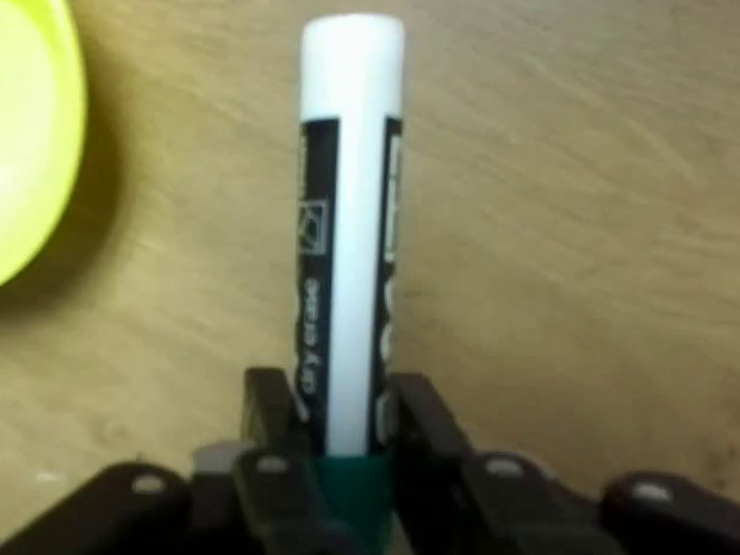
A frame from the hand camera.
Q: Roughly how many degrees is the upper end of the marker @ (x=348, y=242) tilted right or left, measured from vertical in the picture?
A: 2 deg right
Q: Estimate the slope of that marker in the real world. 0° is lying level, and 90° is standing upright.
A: 12 deg
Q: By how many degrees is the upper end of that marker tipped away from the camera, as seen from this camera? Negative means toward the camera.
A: -1
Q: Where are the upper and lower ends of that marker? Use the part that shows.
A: (x=355, y=14) and (x=340, y=457)
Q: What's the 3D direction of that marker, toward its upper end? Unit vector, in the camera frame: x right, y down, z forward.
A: x=0.03, y=-1.00, z=-0.06
